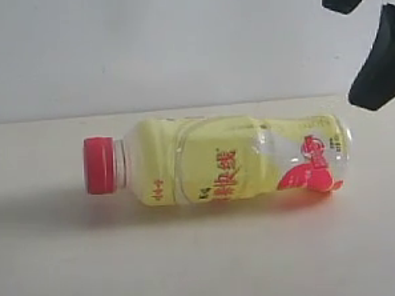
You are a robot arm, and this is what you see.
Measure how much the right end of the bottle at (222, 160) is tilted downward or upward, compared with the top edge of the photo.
2° up
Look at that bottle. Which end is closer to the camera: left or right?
left
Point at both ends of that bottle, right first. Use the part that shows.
(351, 155) and (84, 165)
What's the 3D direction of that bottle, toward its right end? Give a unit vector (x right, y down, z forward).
(0.99, -0.04, 0.15)
